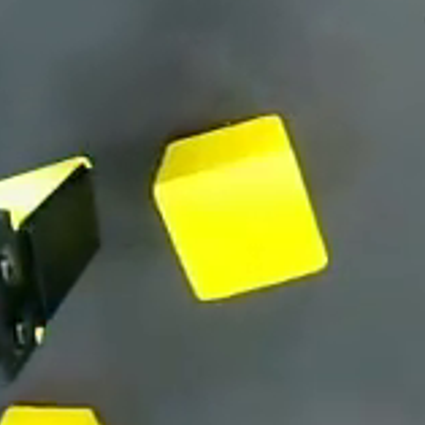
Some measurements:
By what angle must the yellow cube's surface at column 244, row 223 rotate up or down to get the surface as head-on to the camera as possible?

Turn it up by 24°.

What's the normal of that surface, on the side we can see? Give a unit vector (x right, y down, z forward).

[-0.04, 0.39, -0.92]

